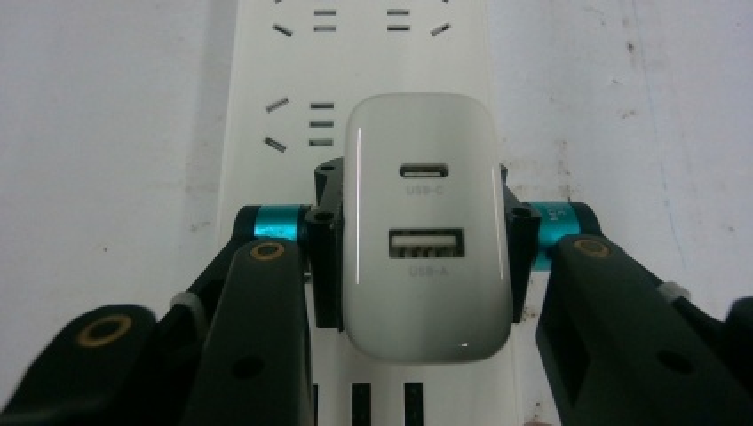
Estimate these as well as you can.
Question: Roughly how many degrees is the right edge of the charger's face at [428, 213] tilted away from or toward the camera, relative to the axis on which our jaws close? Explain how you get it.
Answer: Normal (right, down, forward): (-0.04, -0.27, -0.96)
Line between the fingertips: (1.00, 0.01, 0.01)
Result: 3 degrees toward the camera

